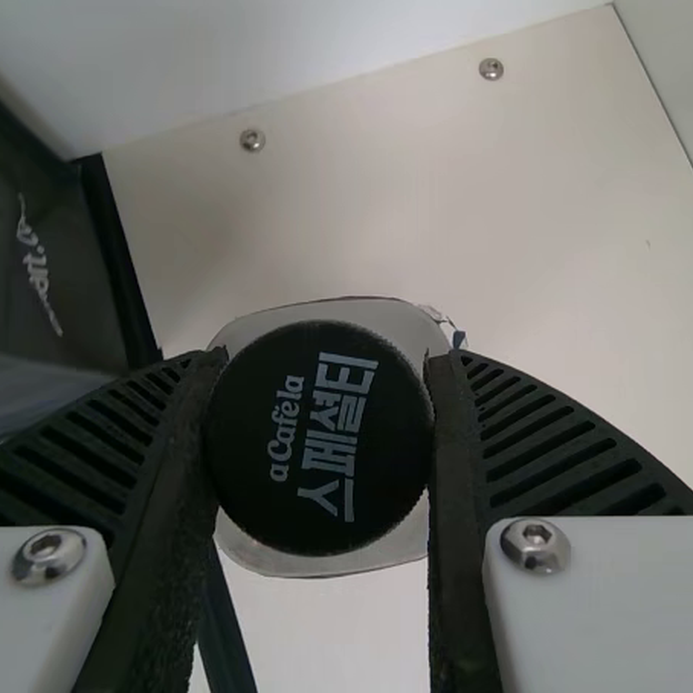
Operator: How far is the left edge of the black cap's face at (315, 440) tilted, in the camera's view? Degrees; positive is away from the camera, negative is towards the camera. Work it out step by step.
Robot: Normal (right, down, forward): [-0.07, -0.03, -1.00]
Result: 7
